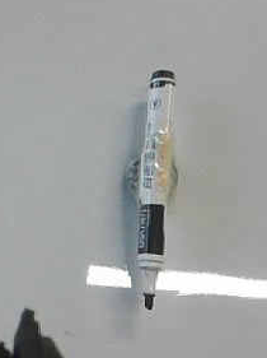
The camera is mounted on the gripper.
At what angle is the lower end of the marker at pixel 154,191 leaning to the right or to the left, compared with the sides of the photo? 4 degrees left.
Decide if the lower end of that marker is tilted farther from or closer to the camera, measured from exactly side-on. Closer.
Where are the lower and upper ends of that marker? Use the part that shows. 146,308 and 163,70
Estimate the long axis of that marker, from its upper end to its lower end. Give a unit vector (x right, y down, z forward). [-0.06, 0.95, -0.29]
